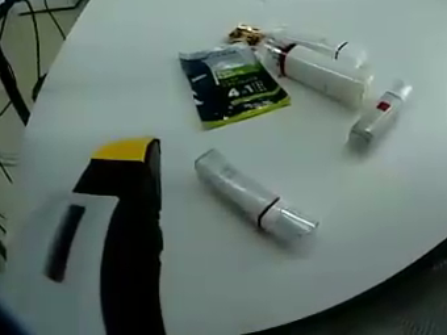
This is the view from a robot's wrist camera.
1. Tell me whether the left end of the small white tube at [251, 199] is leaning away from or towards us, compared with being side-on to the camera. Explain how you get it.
Ends: left [199, 156]; right [308, 237]
Axis, right to left (right, down, forward): x=-0.68, y=-0.58, z=0.44
Result: away from us
